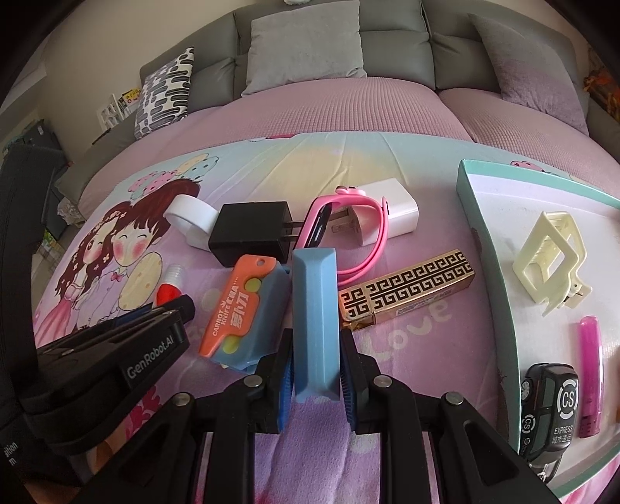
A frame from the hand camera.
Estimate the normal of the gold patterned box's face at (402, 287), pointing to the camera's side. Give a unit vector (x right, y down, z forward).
[-0.24, -0.57, -0.79]

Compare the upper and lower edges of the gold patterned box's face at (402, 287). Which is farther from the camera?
Upper.

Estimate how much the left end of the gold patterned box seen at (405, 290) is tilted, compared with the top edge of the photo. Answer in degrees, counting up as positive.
-22

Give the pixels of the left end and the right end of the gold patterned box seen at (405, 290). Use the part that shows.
(338, 316) and (470, 261)

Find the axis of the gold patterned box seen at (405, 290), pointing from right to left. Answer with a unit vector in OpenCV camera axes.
[-0.94, 0.35, 0.03]

